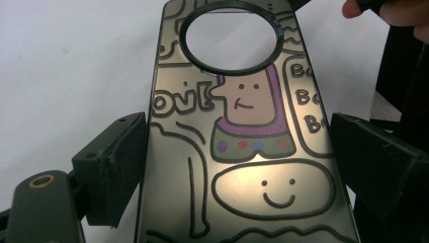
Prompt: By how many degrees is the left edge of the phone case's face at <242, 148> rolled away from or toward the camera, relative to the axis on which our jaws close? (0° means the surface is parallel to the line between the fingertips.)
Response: 0 degrees

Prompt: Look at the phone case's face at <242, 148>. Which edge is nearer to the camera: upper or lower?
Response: lower

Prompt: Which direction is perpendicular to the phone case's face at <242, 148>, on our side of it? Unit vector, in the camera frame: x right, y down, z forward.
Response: [0.00, -0.44, -0.90]

